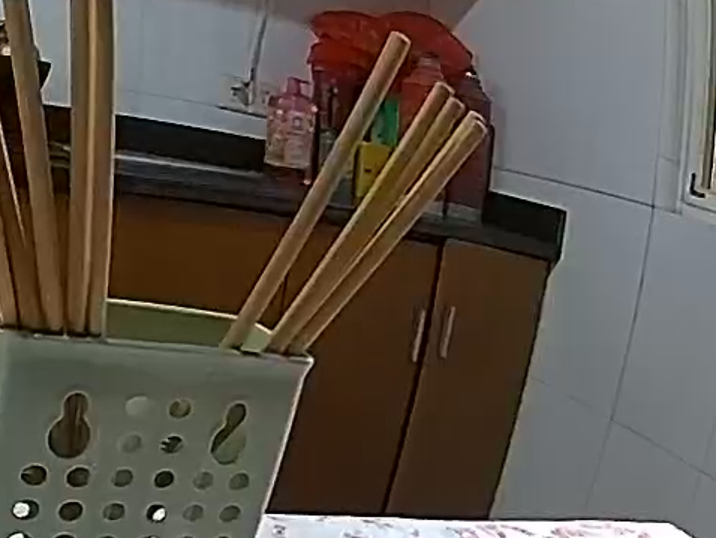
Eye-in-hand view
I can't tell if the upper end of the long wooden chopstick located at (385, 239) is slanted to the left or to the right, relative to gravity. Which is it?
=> To the right
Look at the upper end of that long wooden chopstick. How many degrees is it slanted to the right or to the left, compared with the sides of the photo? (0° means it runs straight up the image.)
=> 39 degrees to the right
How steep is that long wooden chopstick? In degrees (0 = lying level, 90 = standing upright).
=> 61 degrees
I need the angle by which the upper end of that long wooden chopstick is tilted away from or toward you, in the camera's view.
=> 1 degree toward me
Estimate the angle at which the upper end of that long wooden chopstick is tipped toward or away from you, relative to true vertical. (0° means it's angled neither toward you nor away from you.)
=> 2 degrees away from me
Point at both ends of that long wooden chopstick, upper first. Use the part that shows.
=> (479, 116) and (285, 359)
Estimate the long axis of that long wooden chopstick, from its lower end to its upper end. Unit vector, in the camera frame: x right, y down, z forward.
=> (0.66, -0.75, -0.06)
